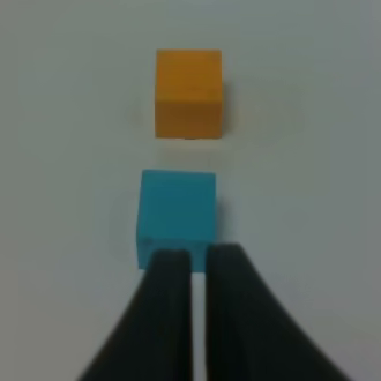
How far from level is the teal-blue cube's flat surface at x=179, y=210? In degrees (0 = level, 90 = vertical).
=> 2 degrees
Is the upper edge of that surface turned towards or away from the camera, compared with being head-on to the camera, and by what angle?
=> 28 degrees away from the camera
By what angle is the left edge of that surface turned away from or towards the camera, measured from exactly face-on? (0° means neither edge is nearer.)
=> 2 degrees towards the camera
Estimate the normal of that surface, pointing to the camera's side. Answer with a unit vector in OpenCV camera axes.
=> x=0.04, y=-0.50, z=-0.87
